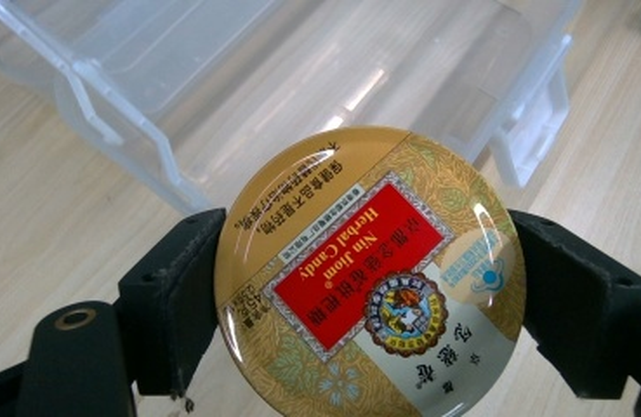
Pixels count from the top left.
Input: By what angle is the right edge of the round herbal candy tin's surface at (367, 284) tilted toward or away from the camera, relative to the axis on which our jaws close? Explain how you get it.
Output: Normal (right, down, forward): x=-0.01, y=-0.15, z=-0.99
Line between the fingertips: x=1.00, y=0.00, z=-0.03
Result: 1 deg away
